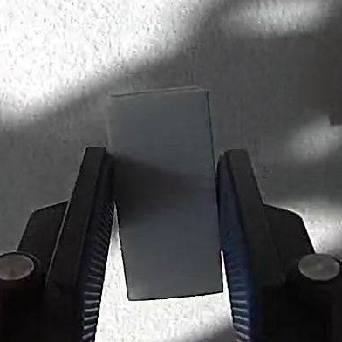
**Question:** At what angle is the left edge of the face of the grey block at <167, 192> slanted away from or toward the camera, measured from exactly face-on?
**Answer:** toward by 1°

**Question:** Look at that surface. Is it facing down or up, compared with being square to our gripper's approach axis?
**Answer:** up

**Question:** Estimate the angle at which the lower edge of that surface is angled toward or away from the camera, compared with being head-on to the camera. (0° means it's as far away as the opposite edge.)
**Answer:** away by 13°

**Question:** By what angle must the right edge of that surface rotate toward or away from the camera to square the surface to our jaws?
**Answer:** 0°

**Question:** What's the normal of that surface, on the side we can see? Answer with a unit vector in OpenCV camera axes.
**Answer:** (0.03, 0.18, -0.98)

